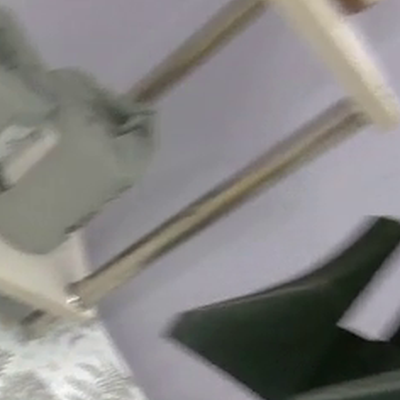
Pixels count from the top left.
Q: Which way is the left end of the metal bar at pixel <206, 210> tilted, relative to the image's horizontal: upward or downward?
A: Downward
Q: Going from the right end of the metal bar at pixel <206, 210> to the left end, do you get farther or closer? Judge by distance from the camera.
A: Farther
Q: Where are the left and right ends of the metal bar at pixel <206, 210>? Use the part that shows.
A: <76, 298> and <359, 107>
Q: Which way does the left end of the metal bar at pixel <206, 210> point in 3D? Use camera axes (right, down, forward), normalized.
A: x=-0.79, y=0.52, z=0.33
